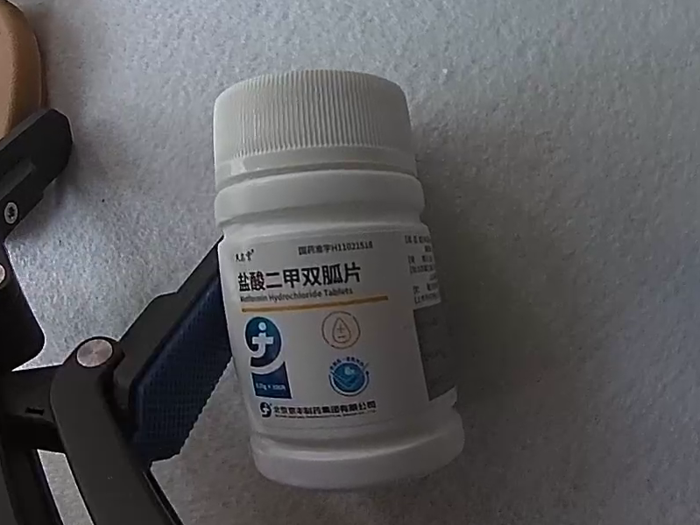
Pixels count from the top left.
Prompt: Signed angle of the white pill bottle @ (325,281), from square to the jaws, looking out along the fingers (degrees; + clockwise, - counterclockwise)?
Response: -9

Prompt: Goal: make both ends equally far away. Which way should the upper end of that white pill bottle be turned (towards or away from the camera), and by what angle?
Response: turn it 4° away from the camera

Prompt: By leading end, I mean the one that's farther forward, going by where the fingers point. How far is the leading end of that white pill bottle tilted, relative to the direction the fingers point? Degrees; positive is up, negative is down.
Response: 59

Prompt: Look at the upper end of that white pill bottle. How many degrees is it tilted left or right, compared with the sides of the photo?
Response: 7° left

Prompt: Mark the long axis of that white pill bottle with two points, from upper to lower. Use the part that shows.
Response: (309,70) and (361,488)

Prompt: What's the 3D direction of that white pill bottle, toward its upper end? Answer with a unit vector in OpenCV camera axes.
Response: x=-0.10, y=-0.99, z=-0.03

